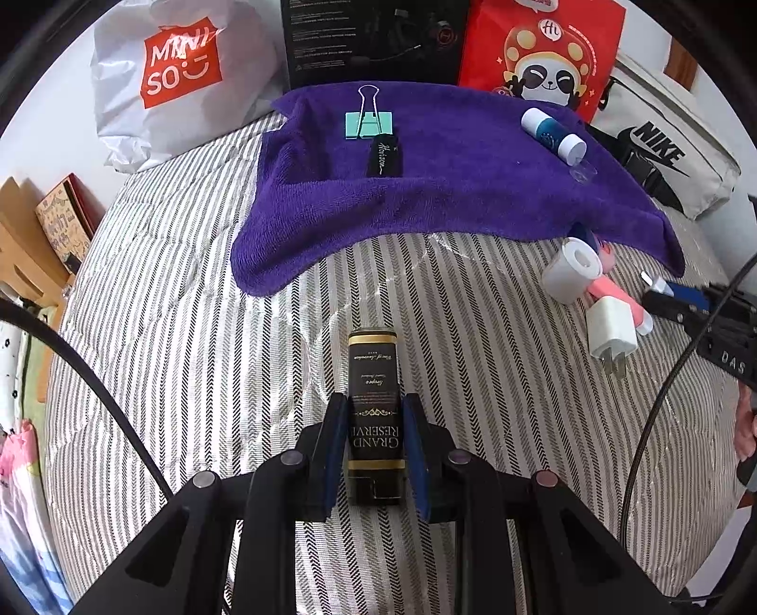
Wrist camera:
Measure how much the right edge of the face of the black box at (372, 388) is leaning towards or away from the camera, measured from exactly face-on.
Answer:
3 deg towards.
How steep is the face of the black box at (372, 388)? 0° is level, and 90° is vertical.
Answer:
4 deg.
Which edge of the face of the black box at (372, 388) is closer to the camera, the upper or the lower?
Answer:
Lower.
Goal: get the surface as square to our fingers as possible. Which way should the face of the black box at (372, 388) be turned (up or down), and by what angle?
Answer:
Turn it 44 deg down.
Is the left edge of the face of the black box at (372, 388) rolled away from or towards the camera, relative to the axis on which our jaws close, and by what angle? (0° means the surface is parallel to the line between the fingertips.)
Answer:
3 deg away.
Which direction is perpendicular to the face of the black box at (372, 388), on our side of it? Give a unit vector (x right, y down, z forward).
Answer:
[-0.03, -0.54, -0.84]
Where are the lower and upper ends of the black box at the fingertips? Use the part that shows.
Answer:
(377, 505) and (371, 329)
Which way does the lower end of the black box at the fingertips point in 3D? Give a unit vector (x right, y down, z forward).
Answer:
[0.04, 0.87, -0.49]
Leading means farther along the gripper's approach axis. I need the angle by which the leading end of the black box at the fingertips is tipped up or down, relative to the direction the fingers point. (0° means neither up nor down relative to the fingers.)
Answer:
49 deg up.
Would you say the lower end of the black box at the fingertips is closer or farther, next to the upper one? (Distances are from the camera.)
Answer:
Closer.
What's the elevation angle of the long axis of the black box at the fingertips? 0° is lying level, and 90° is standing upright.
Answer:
0 deg.
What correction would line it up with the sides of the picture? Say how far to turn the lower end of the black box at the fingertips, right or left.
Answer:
Turn it 2 deg left.
